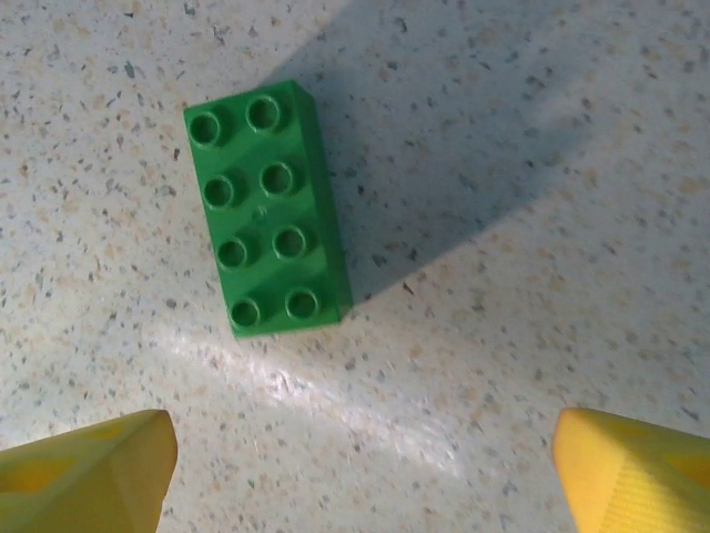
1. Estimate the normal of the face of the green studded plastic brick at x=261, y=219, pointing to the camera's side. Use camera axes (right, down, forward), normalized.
(-0.18, 0.13, -0.98)
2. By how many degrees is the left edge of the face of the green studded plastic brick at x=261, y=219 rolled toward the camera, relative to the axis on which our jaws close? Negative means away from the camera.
-10
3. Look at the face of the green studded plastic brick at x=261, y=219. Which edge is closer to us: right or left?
right
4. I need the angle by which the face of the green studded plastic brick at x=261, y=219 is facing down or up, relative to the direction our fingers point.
18° up
